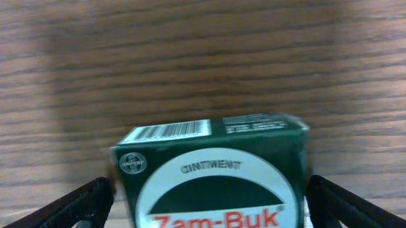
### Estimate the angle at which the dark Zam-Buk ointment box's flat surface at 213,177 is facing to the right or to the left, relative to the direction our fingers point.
left by 1°

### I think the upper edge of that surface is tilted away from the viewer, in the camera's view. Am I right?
no

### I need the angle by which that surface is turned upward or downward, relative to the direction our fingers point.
up by 18°

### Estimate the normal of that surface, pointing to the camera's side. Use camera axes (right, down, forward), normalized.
(-0.02, 0.14, -0.99)

